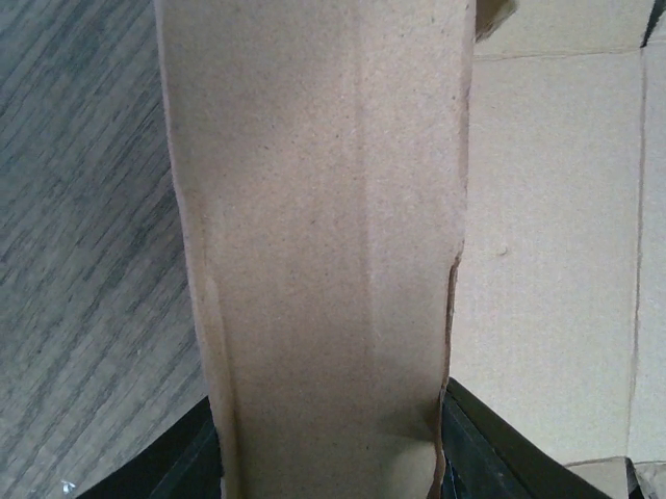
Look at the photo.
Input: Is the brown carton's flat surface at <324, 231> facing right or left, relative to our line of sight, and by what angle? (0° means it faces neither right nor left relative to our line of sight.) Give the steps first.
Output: Normal (right, down, forward): (0.10, 0.17, -0.98)
Result: 5° right
